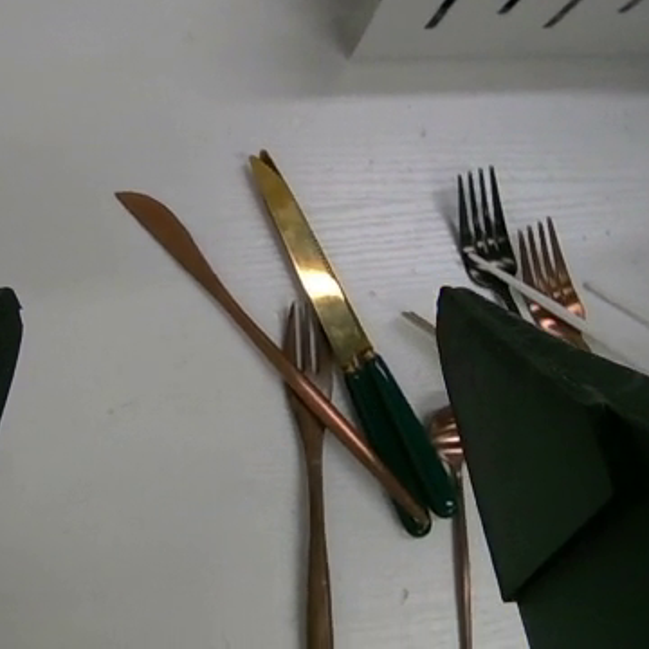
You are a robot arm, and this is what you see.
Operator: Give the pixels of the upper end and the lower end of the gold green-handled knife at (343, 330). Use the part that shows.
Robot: (256, 155) and (438, 521)
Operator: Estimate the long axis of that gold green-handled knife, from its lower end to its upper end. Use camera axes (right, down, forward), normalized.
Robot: [-0.44, -0.90, 0.02]
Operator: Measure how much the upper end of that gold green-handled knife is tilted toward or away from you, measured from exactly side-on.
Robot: 0°
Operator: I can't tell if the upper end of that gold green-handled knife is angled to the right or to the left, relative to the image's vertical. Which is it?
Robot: to the left
